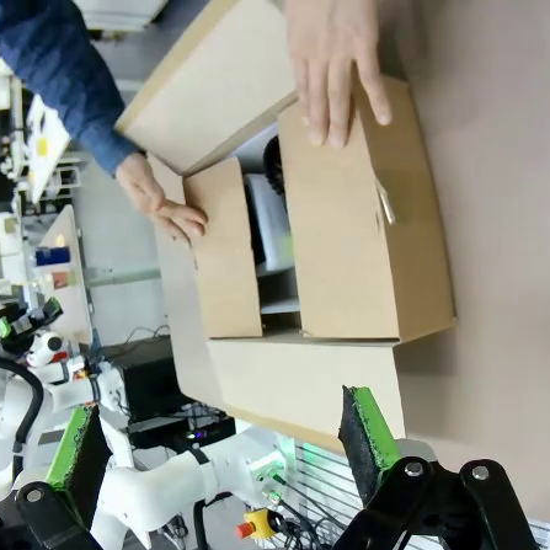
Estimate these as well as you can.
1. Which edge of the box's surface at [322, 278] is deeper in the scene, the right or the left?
Left
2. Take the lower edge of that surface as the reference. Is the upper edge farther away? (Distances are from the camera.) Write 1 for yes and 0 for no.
0
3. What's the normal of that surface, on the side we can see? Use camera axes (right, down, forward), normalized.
[-0.81, 0.11, -0.58]
